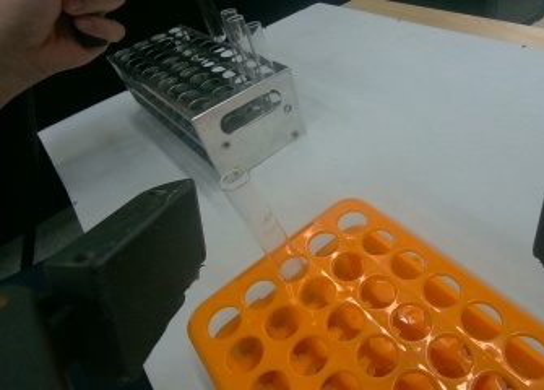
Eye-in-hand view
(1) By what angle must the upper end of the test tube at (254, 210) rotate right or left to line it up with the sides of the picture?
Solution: Turn it 35° right.
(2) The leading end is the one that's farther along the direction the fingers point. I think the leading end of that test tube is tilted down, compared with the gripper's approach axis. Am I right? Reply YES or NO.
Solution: YES
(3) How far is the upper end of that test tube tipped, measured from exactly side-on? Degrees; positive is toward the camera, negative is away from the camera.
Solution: 36
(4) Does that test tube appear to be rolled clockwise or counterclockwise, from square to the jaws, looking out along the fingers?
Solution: Counterclockwise.
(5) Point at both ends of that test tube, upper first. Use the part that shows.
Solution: (228, 172) and (279, 246)
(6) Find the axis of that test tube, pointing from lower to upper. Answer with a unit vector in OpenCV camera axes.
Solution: (-0.43, -0.70, -0.57)
